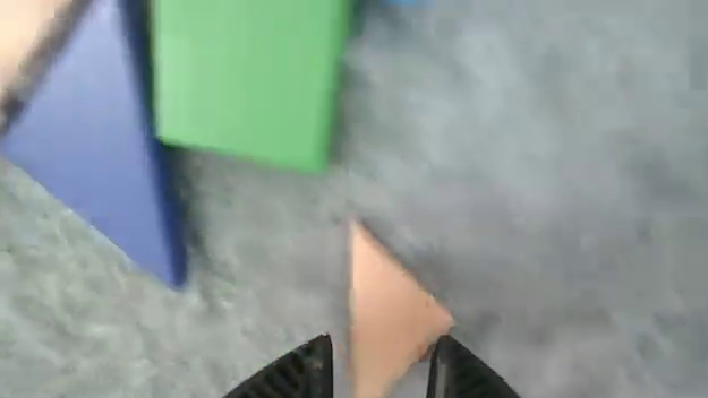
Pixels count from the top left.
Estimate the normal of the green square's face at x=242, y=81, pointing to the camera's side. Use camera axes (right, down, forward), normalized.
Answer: x=-0.07, y=0.30, z=-0.95
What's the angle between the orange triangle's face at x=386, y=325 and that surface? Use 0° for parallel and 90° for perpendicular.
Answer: 1 degree
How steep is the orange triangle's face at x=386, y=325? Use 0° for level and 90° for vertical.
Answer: 2 degrees
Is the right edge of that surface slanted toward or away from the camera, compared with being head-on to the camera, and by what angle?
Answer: 0 degrees
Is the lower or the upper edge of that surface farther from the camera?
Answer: the lower edge
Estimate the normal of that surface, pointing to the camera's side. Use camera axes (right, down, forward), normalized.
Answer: x=-0.05, y=0.29, z=-0.96
